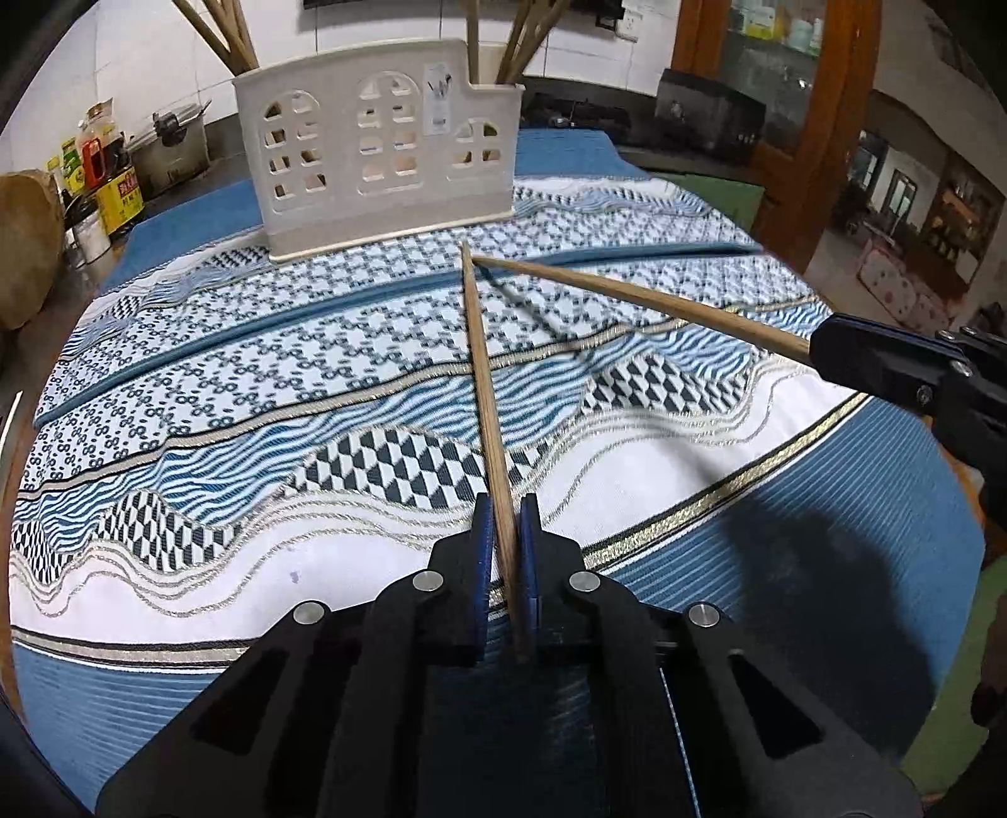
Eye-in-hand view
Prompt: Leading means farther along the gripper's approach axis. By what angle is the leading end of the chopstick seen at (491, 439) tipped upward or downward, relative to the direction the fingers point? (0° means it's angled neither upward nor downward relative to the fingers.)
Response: 37 deg up

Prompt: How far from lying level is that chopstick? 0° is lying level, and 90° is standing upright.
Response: 0 deg

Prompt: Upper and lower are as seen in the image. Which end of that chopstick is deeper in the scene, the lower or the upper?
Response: upper

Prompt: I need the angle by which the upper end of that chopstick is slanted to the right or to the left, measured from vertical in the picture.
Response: 8 deg left

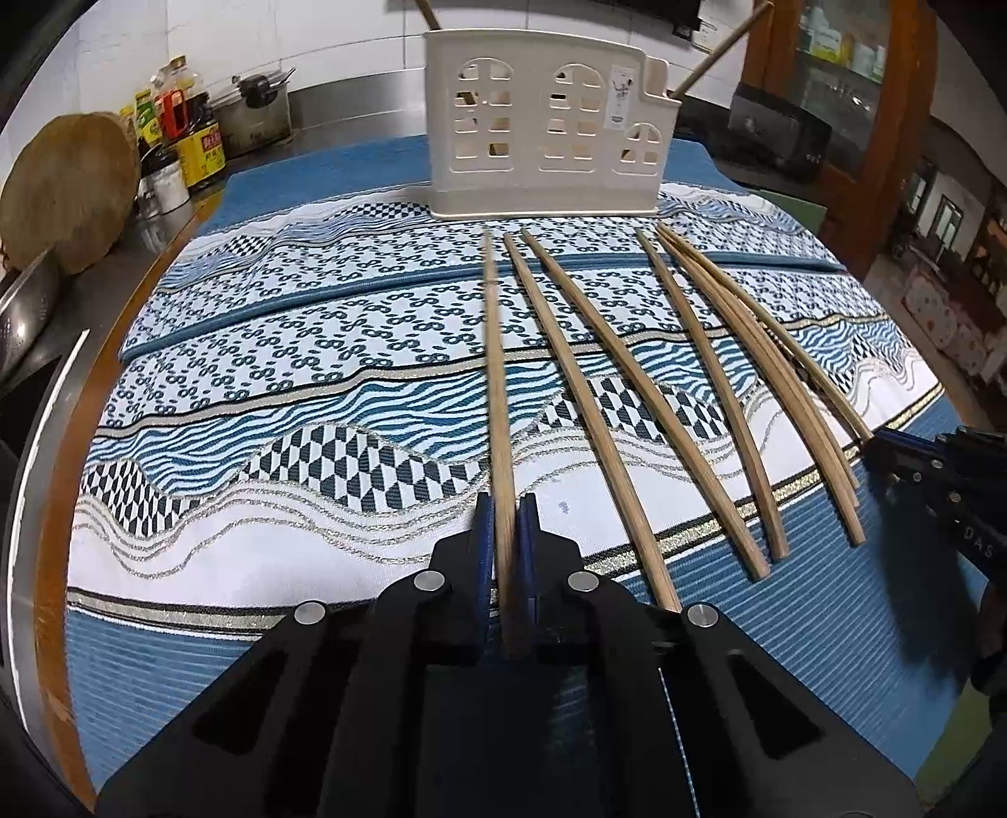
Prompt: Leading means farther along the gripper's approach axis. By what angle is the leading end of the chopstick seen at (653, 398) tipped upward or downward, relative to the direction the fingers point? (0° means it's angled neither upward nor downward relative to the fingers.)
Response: 39 deg up

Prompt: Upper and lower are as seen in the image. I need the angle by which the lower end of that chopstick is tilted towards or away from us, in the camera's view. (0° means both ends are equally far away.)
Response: 31 deg towards

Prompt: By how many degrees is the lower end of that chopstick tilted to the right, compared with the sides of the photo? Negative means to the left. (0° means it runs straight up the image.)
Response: 35

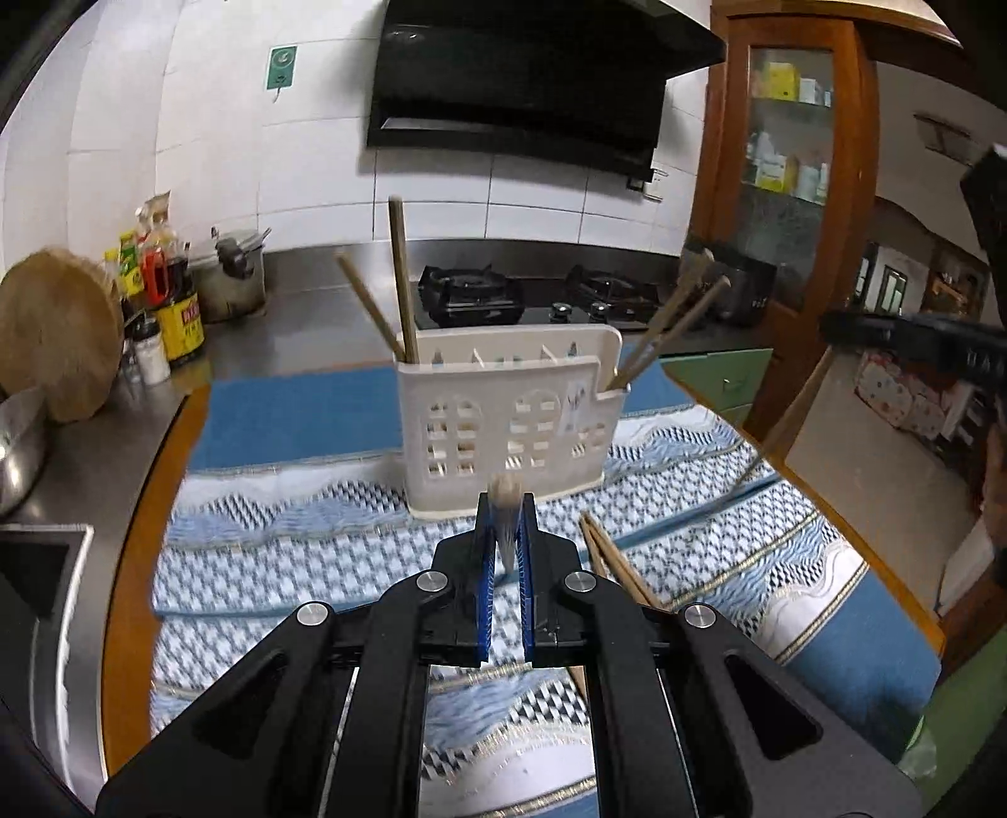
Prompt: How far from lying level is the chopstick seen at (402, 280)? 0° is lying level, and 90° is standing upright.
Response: 84 deg

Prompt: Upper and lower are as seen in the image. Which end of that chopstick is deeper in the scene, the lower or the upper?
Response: lower

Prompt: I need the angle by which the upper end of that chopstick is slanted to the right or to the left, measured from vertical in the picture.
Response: 7 deg left

